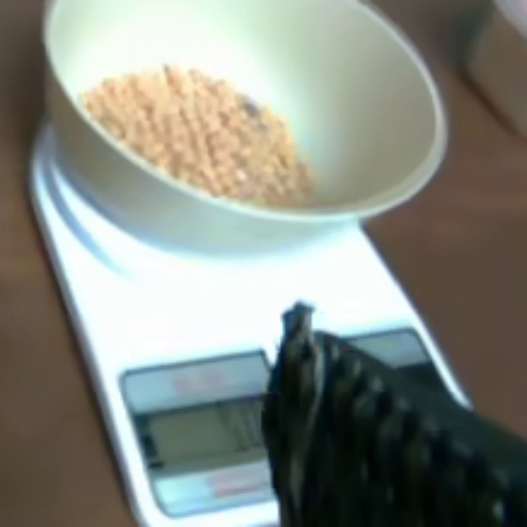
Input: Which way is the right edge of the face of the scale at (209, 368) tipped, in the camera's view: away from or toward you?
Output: away
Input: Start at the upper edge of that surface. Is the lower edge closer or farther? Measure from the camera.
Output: closer
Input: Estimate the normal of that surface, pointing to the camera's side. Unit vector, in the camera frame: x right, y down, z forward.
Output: (0.44, -0.44, -0.78)
